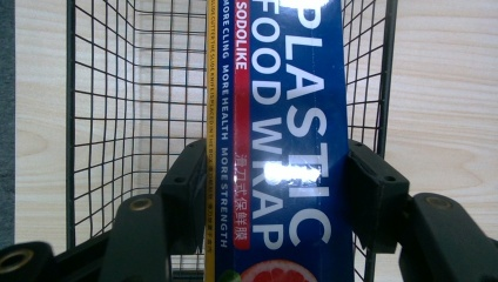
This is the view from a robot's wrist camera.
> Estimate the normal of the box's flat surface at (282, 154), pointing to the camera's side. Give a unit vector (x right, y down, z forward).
x=0.12, y=-0.15, z=-0.98
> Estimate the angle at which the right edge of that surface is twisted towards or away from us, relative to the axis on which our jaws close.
7° away from us
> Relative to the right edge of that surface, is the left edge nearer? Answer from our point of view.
yes
